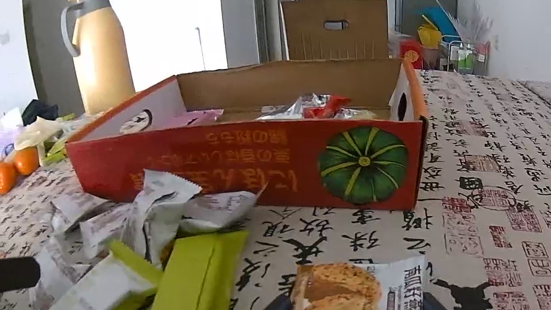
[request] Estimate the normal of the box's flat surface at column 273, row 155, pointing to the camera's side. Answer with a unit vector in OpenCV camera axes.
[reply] x=-0.27, y=0.49, z=-0.83
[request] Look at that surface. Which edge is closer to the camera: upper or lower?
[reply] The upper edge.
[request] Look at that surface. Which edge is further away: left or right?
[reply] The left edge.
